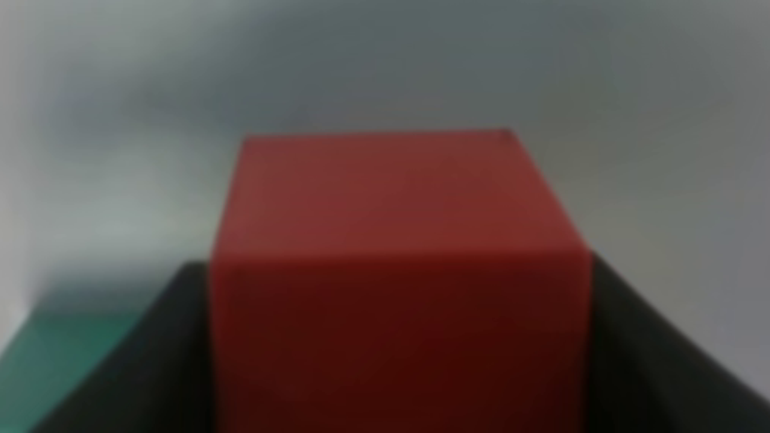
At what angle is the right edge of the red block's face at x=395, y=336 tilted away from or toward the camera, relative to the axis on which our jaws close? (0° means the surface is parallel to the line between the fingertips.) 1° away
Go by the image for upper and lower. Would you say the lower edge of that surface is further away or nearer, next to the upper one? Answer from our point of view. Further away
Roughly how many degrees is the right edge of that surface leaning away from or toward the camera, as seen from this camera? 6° away
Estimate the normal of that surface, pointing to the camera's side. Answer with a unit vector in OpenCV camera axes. [0.08, 0.29, -0.95]
